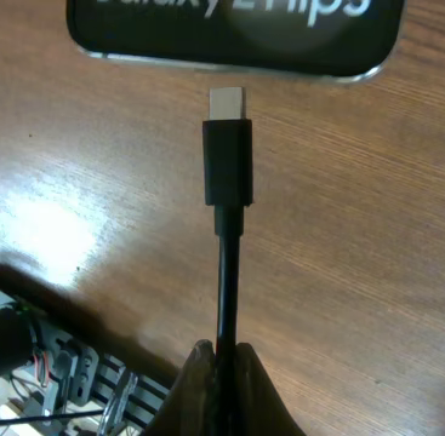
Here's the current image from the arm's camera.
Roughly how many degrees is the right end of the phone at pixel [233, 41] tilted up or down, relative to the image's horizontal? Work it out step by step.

Ends: right [396, 50]; left [68, 33]
Result: 3° down

